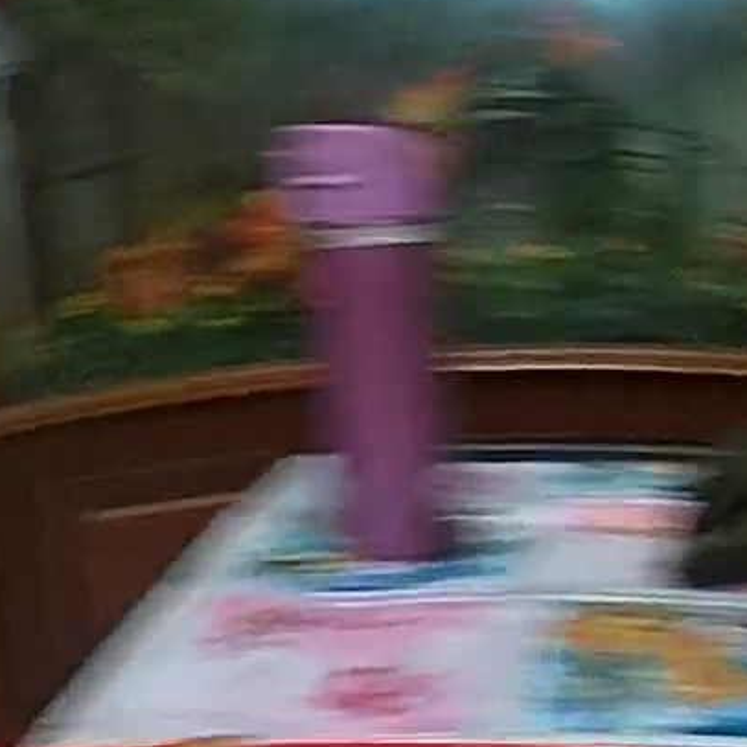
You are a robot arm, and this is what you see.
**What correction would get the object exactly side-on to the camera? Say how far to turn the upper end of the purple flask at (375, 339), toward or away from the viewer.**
turn it away from the viewer by 7 degrees

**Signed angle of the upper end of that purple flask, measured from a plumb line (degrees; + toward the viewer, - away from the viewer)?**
0

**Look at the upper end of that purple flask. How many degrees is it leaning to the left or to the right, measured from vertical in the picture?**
left by 6 degrees

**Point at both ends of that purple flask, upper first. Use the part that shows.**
(352, 119) and (399, 563)

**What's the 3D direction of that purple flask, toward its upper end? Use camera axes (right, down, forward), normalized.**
[-0.11, -0.98, -0.15]

